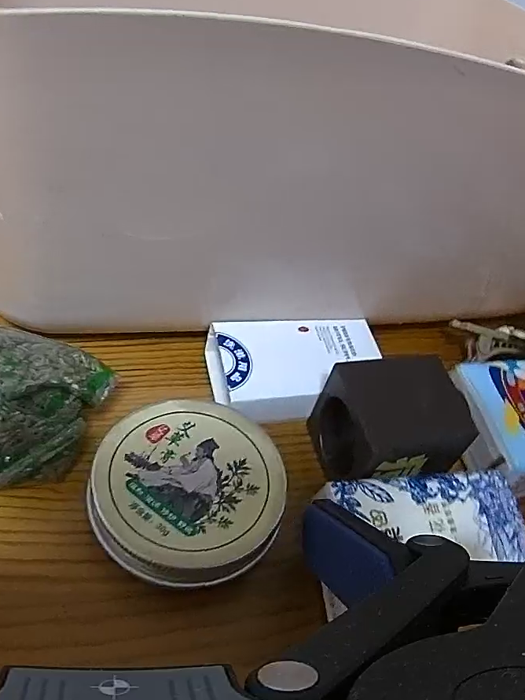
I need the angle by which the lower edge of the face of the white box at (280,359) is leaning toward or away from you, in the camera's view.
Toward me by 39 degrees
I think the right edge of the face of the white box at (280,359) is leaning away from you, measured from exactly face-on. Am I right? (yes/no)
Yes
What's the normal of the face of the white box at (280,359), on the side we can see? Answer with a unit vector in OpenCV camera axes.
x=0.24, y=-0.61, z=-0.75
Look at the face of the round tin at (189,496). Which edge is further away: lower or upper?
The upper edge
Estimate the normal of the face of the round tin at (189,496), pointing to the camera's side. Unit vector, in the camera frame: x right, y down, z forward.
x=0.18, y=-0.67, z=-0.72
